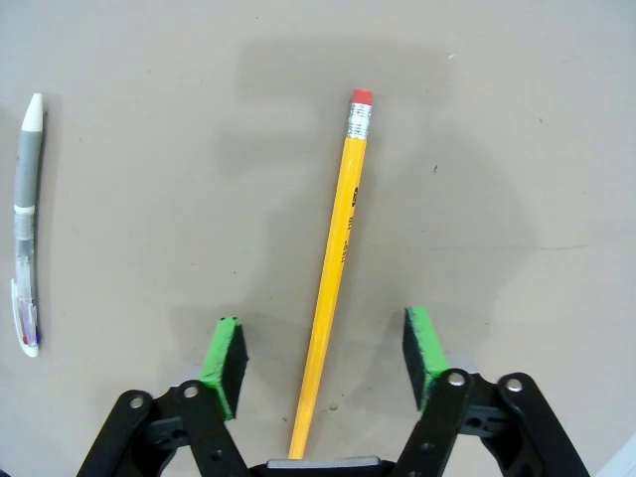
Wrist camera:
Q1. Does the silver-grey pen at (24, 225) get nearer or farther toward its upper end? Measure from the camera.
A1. nearer

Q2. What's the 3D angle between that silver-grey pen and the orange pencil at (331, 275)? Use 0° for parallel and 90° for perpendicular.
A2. 12 degrees

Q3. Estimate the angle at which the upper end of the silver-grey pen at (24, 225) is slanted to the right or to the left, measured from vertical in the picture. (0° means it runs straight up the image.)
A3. right by 2 degrees

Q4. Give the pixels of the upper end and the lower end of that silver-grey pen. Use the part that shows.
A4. (41, 94) and (32, 357)

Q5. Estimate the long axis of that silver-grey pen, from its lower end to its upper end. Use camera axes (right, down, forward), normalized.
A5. (0.36, -0.88, -0.31)

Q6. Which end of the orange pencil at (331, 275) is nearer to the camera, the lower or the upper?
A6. upper

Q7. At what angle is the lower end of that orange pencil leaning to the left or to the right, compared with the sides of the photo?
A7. left by 11 degrees

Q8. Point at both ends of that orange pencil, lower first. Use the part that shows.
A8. (295, 459) and (364, 89)

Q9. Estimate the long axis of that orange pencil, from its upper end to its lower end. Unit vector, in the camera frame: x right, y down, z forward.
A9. (-0.15, 0.94, 0.31)

